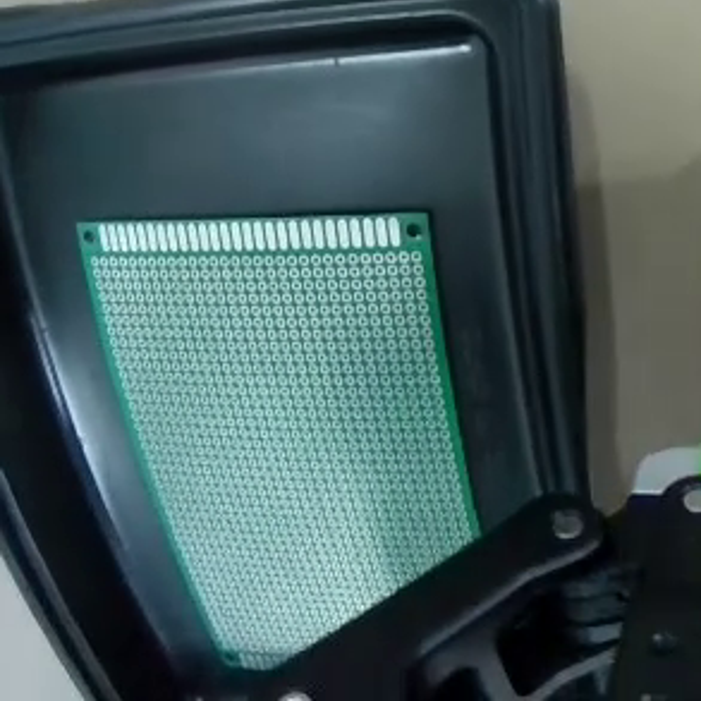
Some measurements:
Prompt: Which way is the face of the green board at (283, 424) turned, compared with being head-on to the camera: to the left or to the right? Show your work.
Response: Normal (right, down, forward): [-0.25, 0.43, -0.87]
Result: To the left

